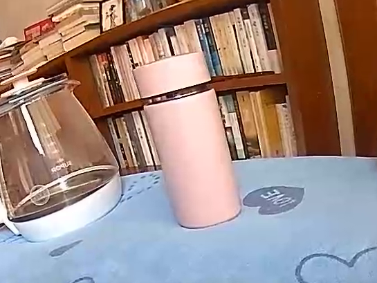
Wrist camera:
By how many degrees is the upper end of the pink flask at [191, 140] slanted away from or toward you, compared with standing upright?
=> 1 degree toward me
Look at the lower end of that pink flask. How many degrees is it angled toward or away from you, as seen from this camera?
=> 12 degrees away from me
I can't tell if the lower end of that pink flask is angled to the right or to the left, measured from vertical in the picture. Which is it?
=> to the right
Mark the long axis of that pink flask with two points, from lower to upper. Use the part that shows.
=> [213, 224] and [168, 57]
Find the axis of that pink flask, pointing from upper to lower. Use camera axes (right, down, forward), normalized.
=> (0.25, 0.95, 0.20)
